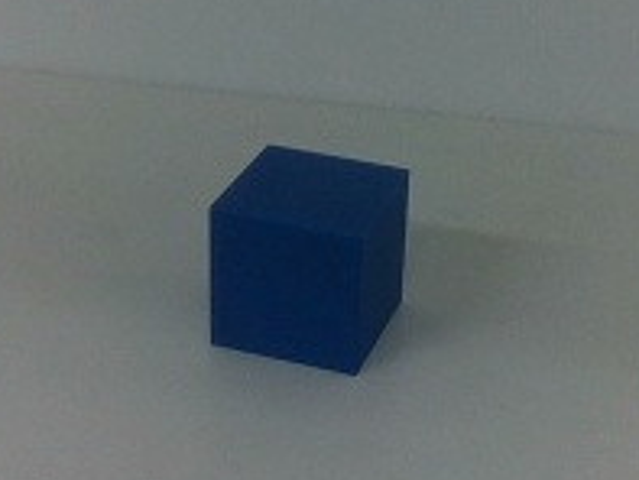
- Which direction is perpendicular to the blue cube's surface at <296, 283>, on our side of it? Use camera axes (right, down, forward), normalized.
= (-0.29, 0.47, -0.83)
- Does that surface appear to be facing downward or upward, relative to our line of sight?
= down
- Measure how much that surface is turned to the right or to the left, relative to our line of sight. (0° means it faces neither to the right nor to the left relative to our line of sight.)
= left by 21°
